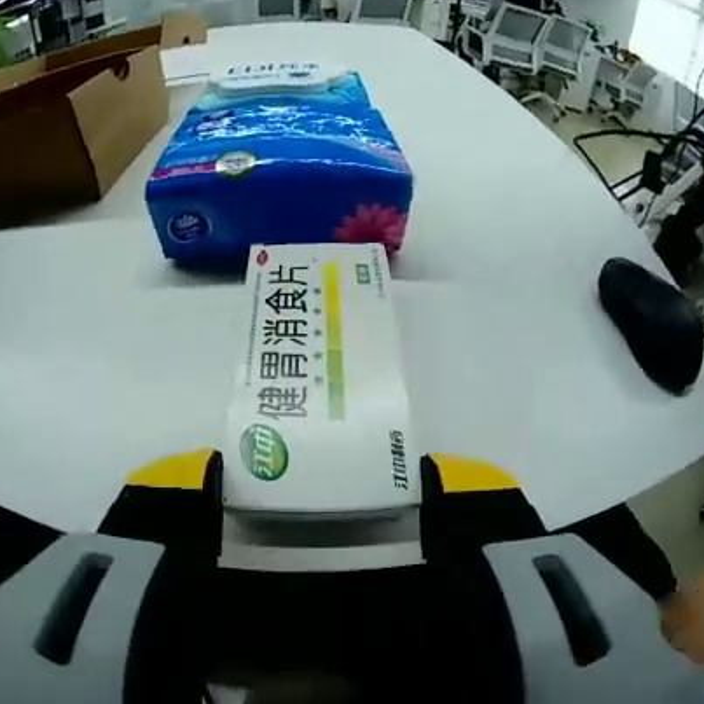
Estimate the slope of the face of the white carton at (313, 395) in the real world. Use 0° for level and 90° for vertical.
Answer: 1°
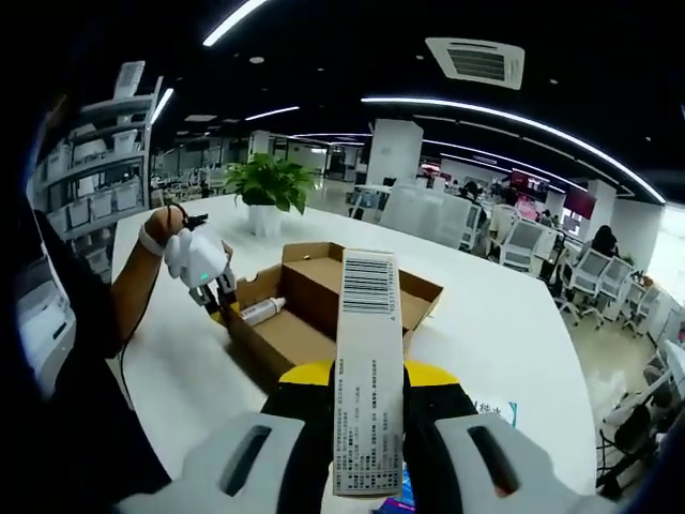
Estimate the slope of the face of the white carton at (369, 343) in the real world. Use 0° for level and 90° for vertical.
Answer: 37°
